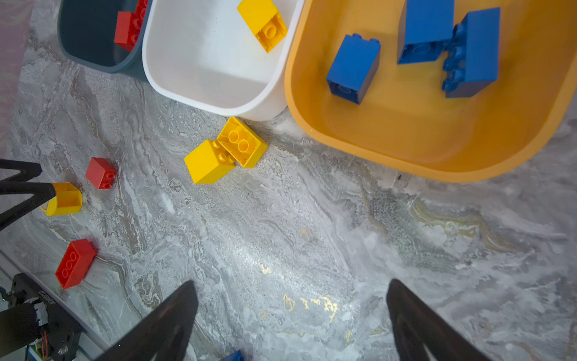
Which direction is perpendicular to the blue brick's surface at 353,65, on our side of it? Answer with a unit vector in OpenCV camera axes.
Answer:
x=-0.33, y=-0.01, z=-0.94
